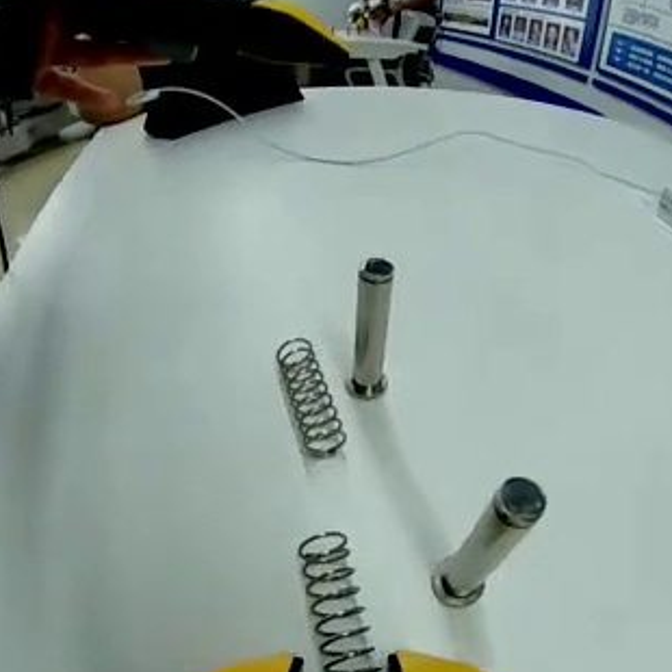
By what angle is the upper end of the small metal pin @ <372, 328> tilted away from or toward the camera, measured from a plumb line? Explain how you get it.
Ends: upper <376, 258>; lower <367, 398>
Axis, lower to upper (right, down, forward): [-0.01, -0.74, -0.67]
Up: [0.01, -0.75, -0.66]
Result: 1° toward
